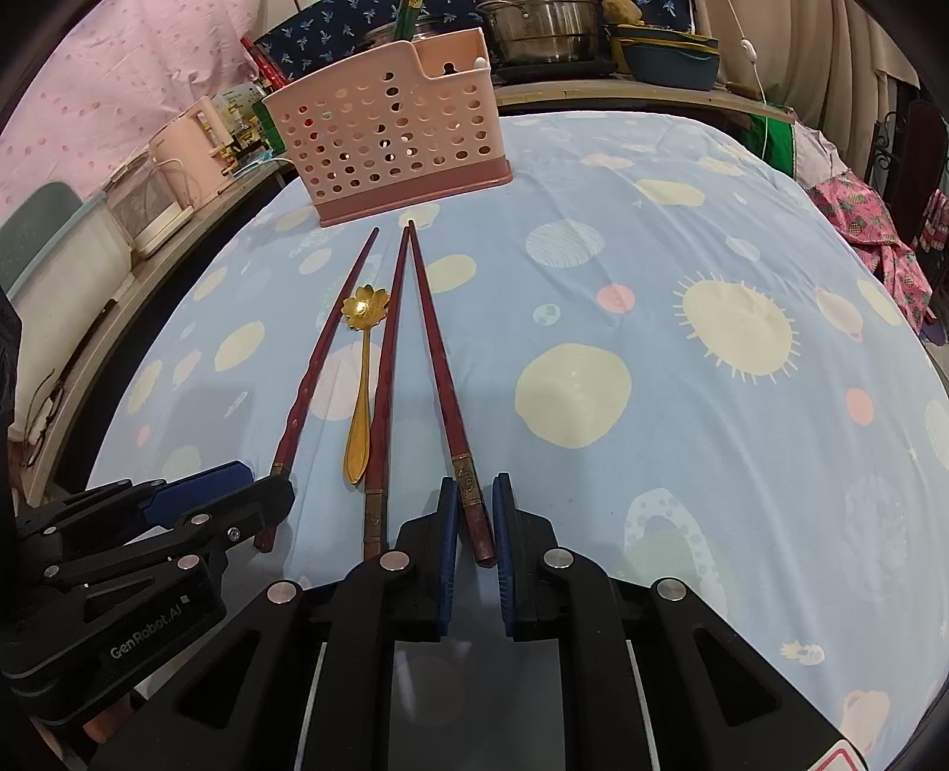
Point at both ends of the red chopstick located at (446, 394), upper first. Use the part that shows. (410, 220) and (488, 567)
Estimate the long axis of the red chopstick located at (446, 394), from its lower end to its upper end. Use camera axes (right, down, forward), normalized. (-0.22, -0.74, 0.63)
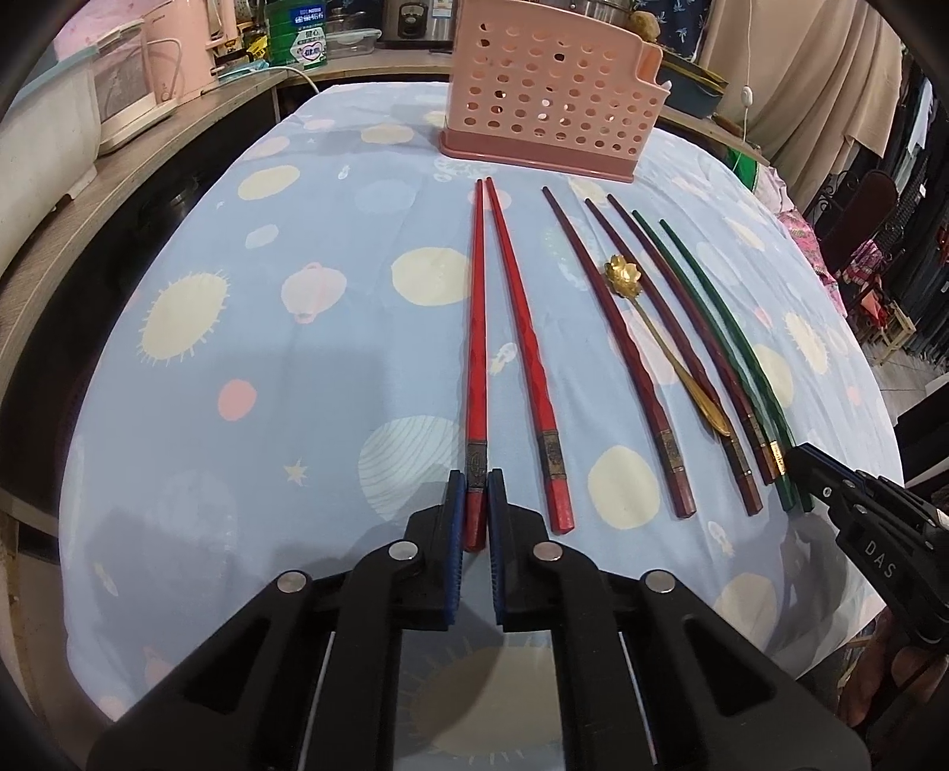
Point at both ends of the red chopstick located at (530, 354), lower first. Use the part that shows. (564, 533) and (487, 177)
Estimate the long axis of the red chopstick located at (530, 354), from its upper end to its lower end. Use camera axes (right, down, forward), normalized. (0.09, 0.86, -0.50)
